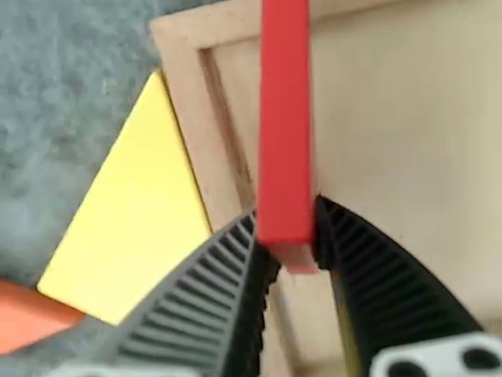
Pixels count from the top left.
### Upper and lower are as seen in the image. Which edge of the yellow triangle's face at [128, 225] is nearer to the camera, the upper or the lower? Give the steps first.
Normal (right, down, forward): [-0.19, 0.28, -0.94]
Result: Upper

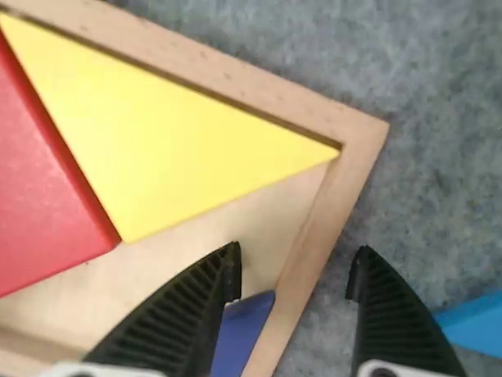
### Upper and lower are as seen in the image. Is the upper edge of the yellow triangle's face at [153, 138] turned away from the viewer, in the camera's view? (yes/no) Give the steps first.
Normal (right, down, forward): [-0.03, 0.30, -0.95]
Result: No

